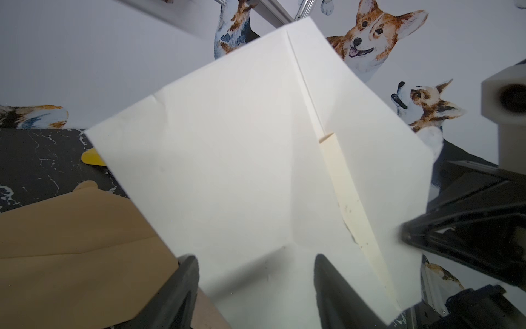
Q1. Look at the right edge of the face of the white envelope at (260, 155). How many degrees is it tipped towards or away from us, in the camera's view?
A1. 15 degrees away from us.

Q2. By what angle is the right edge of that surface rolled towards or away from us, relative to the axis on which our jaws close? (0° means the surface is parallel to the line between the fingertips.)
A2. 14 degrees away from us.

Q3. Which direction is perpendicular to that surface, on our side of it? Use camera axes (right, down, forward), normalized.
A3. (0.27, 0.01, -0.96)

